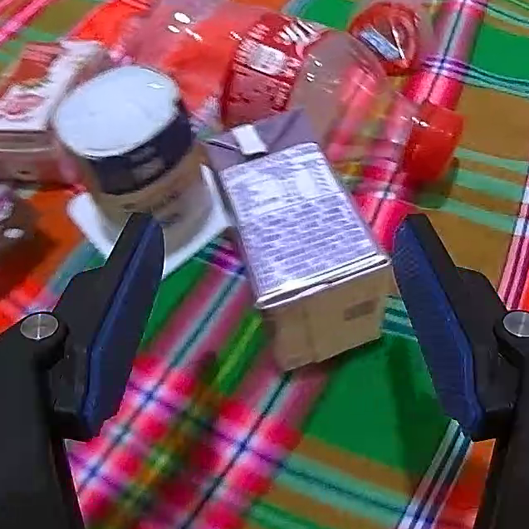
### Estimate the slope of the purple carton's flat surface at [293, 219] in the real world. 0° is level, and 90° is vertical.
2 degrees.

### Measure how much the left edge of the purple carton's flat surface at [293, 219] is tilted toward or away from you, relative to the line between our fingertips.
5 degrees away from me.

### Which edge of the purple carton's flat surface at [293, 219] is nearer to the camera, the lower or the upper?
The lower edge.

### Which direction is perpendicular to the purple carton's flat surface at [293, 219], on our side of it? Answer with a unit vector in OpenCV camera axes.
[-0.10, -0.50, -0.86]

